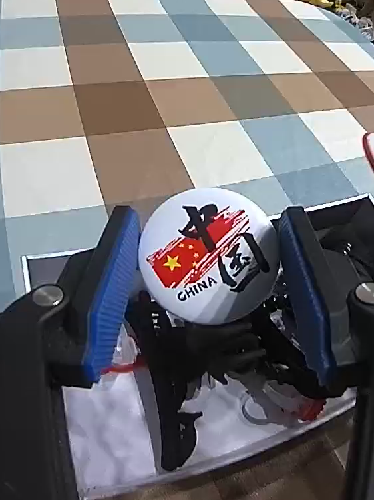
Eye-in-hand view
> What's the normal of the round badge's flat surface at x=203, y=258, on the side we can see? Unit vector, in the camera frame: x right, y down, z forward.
(-0.03, -0.21, -0.98)
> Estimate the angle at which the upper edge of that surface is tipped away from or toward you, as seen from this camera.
Away by 11°.
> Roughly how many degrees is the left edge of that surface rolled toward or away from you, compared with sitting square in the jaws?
0°.
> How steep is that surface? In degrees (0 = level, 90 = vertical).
23°.
